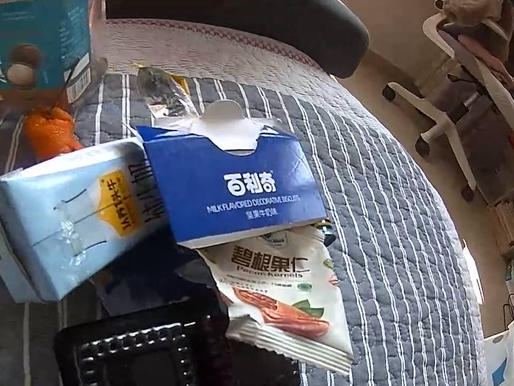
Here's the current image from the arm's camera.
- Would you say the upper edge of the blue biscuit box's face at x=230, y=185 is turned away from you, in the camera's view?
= Yes.
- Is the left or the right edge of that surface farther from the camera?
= The right edge.
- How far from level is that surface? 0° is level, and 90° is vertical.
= 13°.
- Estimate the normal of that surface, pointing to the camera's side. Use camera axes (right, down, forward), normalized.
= [0.53, -0.38, -0.75]
